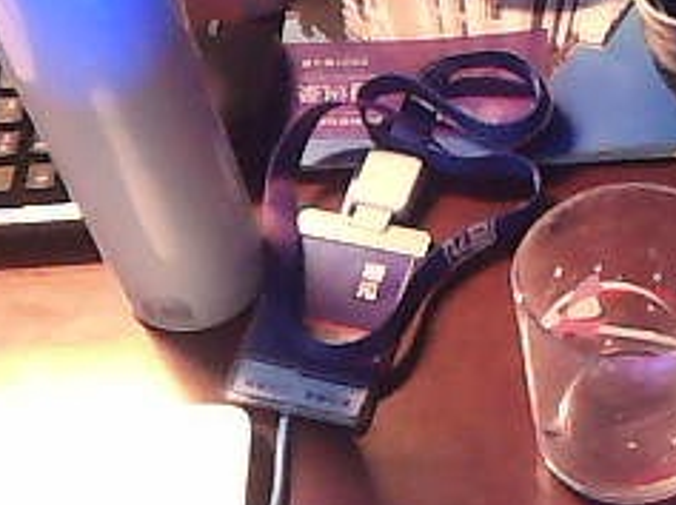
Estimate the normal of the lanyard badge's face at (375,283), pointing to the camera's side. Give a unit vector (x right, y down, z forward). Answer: (-0.16, -0.63, -0.76)
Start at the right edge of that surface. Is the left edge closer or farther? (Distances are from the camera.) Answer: farther
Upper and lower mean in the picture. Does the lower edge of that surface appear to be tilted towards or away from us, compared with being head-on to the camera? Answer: towards us
